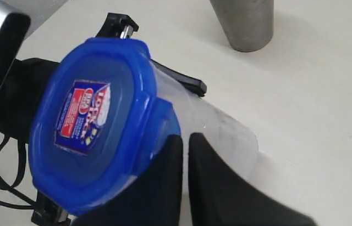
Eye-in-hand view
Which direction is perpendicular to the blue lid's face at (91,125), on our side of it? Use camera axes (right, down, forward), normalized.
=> x=-0.55, y=-0.22, z=-0.80
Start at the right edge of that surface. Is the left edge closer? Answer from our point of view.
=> No.
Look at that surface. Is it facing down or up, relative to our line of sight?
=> Up.
